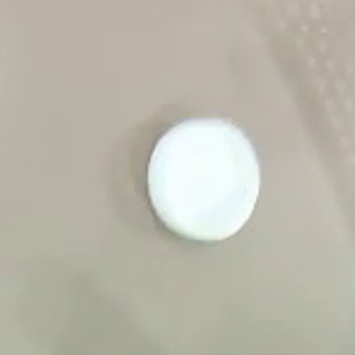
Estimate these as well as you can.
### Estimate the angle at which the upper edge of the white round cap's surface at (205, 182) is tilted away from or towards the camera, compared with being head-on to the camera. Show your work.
Normal (right, down, forward): x=0.56, y=0.02, z=-0.83
Result: 2 degrees towards

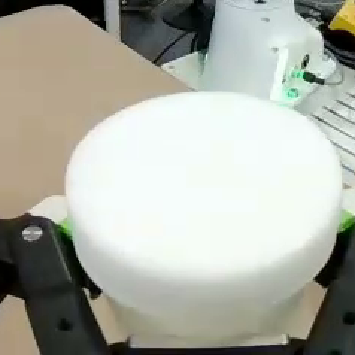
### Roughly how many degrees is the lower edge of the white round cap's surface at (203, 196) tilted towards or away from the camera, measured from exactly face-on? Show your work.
Normal (right, down, forward): x=-0.07, y=-0.72, z=-0.69
Result: 44 degrees towards

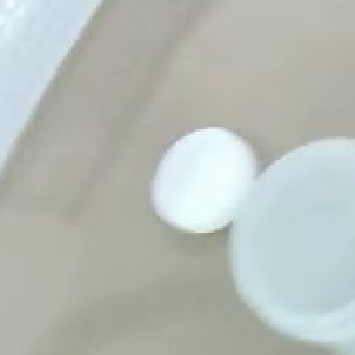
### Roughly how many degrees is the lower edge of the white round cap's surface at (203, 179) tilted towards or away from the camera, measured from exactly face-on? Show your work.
Normal (right, down, forward): x=-0.56, y=-0.31, z=-0.77
Result: 21 degrees towards

